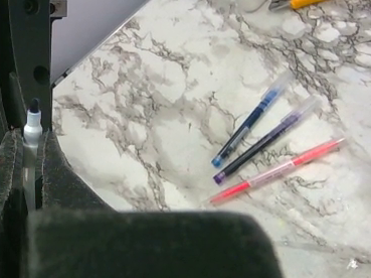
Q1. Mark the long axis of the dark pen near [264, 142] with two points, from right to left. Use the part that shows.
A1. [317, 99] and [215, 181]

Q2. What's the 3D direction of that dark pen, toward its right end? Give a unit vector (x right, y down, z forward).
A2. (0.75, -0.66, 0.02)

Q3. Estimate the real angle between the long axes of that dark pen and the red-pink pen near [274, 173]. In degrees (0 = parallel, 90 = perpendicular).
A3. 14 degrees

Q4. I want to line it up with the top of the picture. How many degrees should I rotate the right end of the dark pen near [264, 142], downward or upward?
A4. turn it down by 39 degrees

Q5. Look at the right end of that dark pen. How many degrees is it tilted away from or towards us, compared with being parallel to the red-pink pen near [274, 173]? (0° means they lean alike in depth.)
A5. away by 7 degrees

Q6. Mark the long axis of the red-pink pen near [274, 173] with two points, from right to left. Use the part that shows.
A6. [344, 140] and [211, 202]

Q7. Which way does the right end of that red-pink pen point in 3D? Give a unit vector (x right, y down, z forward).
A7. (0.86, -0.49, -0.12)

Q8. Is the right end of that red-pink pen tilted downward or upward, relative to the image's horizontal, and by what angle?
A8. up by 25 degrees

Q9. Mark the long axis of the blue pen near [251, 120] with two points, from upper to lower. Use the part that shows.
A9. [291, 72] and [214, 165]

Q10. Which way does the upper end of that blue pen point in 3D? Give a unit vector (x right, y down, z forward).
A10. (0.62, -0.76, 0.20)

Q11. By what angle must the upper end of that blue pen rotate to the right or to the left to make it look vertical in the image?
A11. turn it left by 40 degrees

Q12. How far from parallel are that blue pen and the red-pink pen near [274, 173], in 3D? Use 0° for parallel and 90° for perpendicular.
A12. 28 degrees

